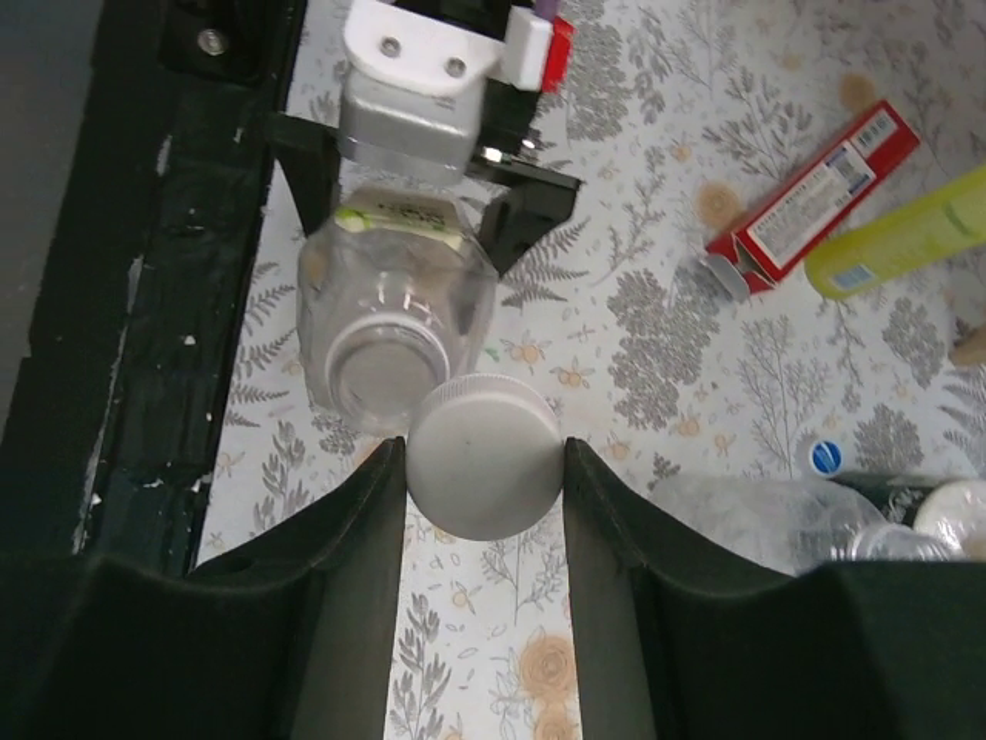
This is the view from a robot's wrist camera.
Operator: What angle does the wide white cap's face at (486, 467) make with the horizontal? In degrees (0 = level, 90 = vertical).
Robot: 29°
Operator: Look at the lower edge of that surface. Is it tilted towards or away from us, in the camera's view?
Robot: away
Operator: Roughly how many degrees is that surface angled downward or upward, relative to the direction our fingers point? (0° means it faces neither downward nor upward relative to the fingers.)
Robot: up by 31°
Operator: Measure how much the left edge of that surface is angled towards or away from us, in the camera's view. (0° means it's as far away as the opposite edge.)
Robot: towards by 1°
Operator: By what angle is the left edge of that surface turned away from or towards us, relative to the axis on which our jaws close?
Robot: towards by 2°
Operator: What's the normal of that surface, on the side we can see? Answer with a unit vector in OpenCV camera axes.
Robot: x=0.03, y=0.31, z=-0.95
